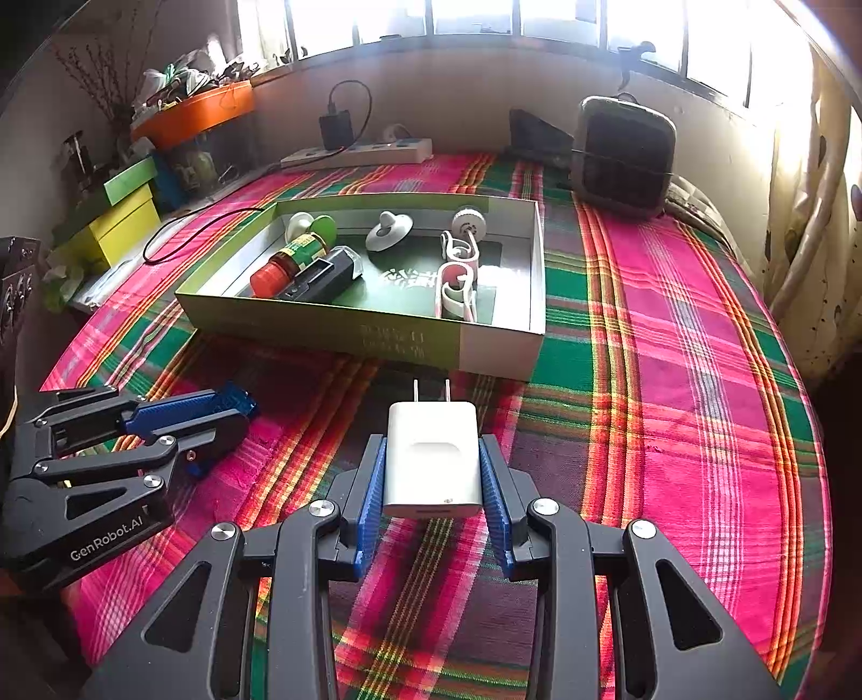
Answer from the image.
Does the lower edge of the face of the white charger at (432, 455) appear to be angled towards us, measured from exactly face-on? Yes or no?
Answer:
Yes.
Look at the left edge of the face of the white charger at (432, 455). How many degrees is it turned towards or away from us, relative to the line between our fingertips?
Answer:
2° away.
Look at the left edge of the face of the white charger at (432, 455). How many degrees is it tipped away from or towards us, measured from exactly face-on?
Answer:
1° away.
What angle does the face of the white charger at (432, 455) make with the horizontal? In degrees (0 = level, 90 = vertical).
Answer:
2°.
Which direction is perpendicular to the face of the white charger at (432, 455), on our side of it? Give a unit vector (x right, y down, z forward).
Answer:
x=-0.02, y=-0.66, z=-0.75
